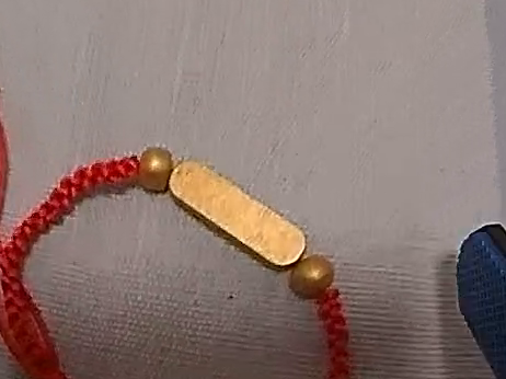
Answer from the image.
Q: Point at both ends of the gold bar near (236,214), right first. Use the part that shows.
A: (300,259) and (173,168)
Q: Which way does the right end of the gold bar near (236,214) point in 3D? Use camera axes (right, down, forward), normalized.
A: [0.81, 0.57, -0.14]
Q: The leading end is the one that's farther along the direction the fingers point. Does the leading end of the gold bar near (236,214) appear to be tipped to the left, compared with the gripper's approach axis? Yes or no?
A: yes
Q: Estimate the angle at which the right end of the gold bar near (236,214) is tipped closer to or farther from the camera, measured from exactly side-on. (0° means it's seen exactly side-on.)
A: 8 deg closer to the camera
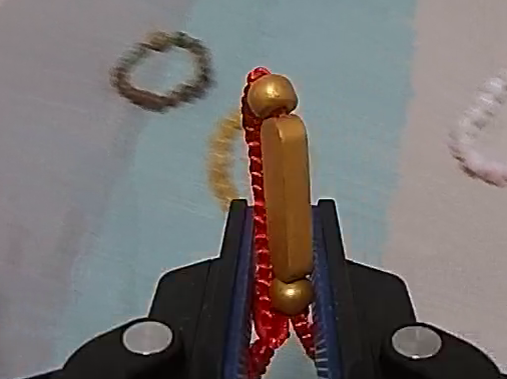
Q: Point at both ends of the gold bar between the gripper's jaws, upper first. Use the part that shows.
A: (282,114) and (293,280)
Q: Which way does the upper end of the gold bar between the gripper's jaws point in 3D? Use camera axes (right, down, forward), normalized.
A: [-0.07, -0.99, -0.15]
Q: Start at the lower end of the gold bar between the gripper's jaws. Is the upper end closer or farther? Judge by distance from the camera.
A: closer
